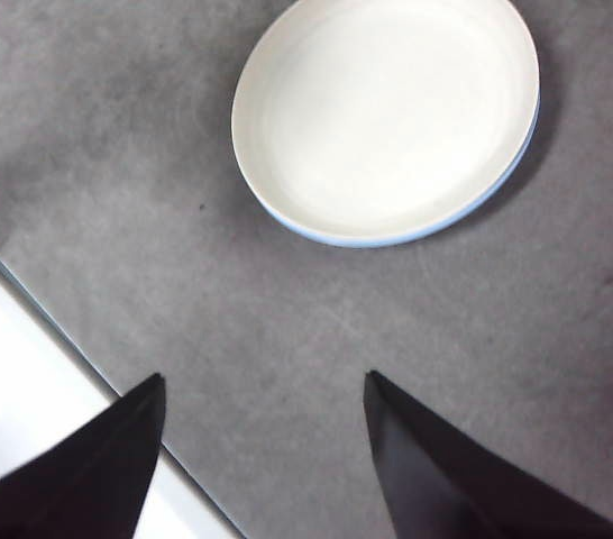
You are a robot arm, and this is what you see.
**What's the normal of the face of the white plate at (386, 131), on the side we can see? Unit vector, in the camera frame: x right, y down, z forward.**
(-0.30, -0.29, -0.91)

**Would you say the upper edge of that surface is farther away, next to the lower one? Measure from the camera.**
Yes.

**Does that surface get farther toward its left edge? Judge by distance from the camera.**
Yes.

